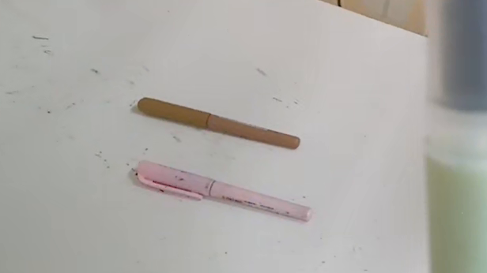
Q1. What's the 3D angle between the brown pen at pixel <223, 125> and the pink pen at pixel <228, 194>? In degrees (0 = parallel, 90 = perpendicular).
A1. 0°

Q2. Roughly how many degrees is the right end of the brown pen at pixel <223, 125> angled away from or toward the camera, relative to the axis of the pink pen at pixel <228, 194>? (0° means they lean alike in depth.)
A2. 0°

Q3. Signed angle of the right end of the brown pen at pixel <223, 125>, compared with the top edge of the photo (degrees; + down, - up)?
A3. 14

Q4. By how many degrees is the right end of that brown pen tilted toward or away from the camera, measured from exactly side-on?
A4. Toward by 16°

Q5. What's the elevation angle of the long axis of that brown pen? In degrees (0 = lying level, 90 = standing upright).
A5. 2°

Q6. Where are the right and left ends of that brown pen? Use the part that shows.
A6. <299, 144> and <136, 103>

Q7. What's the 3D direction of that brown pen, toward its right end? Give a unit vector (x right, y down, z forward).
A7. [0.94, 0.25, -0.23]

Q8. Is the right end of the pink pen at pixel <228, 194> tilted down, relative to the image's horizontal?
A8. Yes

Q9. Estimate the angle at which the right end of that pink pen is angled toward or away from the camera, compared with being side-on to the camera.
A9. Toward by 14°

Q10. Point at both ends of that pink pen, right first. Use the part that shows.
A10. <311, 213> and <134, 172>

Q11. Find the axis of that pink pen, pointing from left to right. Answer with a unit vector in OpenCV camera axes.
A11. [0.94, 0.25, -0.23]

